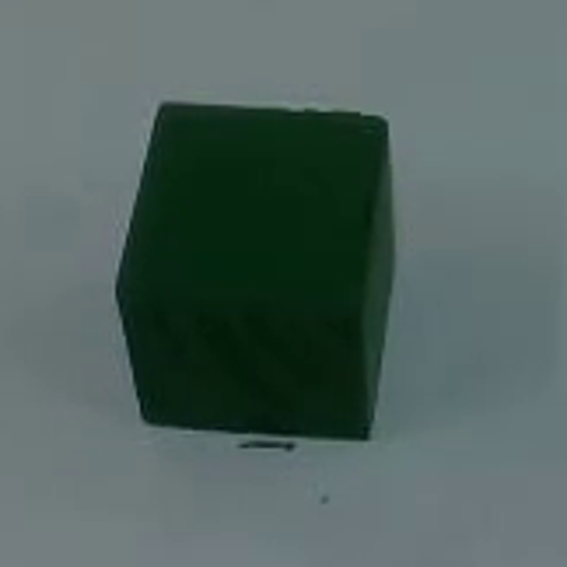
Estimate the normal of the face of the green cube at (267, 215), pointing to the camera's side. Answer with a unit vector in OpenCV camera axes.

[-0.08, -0.59, -0.80]

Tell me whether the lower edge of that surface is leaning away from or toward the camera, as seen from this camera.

toward

